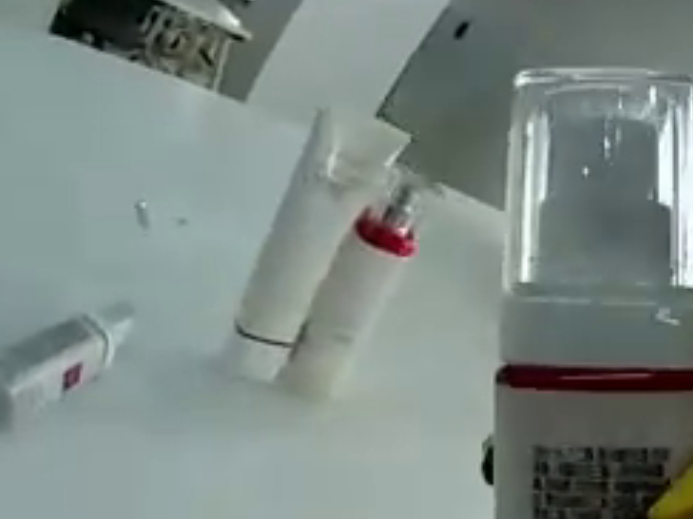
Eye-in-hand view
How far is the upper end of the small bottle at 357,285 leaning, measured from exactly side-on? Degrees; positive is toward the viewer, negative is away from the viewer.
18
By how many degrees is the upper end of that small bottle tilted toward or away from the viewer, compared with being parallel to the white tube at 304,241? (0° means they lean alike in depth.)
Away from the viewer by 2 degrees
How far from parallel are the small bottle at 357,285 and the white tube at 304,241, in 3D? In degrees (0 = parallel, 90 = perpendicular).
2 degrees
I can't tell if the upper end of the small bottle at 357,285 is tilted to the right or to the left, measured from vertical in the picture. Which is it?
To the right
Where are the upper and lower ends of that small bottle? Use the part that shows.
417,177 and 303,396
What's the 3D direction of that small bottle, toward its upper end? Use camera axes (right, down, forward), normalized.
(0.45, -0.85, -0.27)
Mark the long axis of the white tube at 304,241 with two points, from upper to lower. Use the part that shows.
373,114 and 245,373
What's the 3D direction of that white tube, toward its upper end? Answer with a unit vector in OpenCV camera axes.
(0.45, -0.84, -0.30)
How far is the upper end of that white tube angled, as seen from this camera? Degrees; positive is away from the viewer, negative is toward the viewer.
-19
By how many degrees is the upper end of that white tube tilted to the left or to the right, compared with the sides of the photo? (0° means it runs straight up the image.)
To the right by 26 degrees
